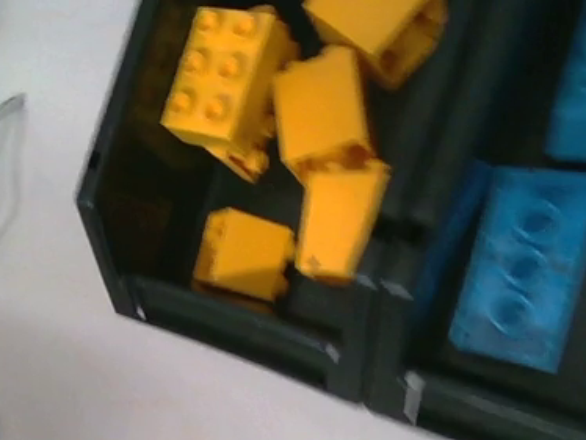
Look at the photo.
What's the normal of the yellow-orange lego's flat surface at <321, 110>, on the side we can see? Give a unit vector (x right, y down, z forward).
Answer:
(-0.29, -0.31, -0.90)
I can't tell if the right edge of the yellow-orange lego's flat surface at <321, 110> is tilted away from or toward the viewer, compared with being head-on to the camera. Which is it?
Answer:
toward the viewer
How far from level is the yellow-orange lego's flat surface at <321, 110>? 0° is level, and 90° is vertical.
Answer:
4°
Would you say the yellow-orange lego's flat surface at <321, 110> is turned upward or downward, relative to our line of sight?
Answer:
upward
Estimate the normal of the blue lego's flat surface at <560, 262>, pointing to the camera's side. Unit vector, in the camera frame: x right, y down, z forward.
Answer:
(-0.28, -0.25, -0.92)
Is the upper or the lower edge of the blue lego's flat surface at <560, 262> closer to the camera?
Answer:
the lower edge
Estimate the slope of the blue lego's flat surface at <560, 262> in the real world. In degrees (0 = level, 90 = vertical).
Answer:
3°
